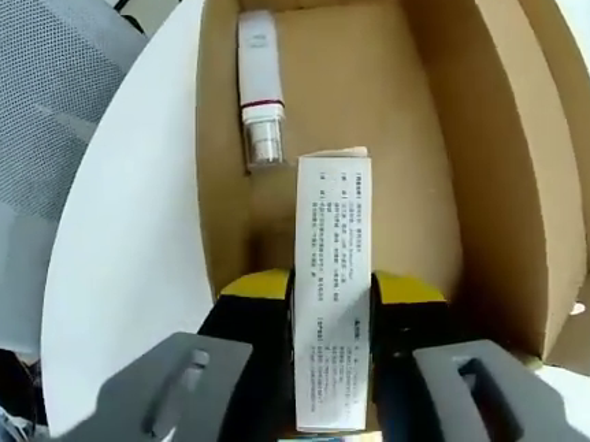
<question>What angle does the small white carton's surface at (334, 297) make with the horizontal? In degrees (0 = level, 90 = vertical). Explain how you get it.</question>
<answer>Normal (right, down, forward): x=-0.10, y=-0.12, z=-0.99
Up: x=-0.08, y=0.01, z=-1.00
Result: 7°</answer>
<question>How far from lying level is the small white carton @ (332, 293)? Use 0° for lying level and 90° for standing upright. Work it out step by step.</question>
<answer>Ends: upper (333, 147); lower (331, 433)
Axis, lower to upper (right, down, forward): x=0.04, y=-0.99, z=0.11
Up: x=-0.08, y=0.01, z=-1.00
Result: 7°</answer>
